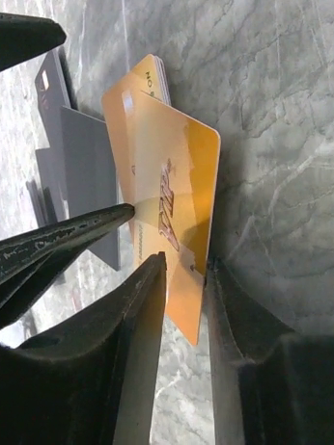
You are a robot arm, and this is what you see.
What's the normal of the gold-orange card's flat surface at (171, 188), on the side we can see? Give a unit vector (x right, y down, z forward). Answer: (-0.86, 0.20, -0.46)
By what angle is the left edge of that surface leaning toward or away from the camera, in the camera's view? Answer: away by 61°
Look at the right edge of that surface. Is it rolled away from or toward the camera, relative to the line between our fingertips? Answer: toward
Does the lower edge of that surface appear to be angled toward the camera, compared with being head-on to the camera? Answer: no
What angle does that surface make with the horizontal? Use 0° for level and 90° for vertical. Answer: 1°
